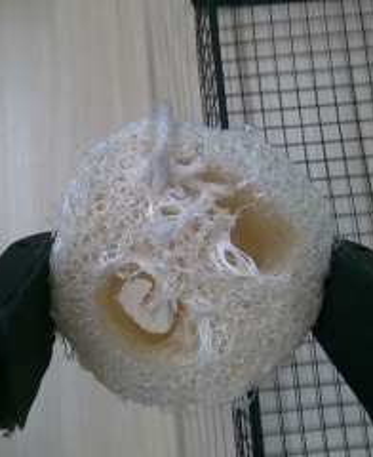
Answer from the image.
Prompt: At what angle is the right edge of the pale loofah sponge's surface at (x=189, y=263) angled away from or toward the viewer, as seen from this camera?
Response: 8° away

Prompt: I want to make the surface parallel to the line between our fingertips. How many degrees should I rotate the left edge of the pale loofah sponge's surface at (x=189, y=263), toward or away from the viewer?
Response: turn it 1° away from the viewer

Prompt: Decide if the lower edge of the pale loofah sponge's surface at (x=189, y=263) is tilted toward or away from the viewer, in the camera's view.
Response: away

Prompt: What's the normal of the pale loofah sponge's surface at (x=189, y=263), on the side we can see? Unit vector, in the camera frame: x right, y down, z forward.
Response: [0.13, 0.08, -0.99]

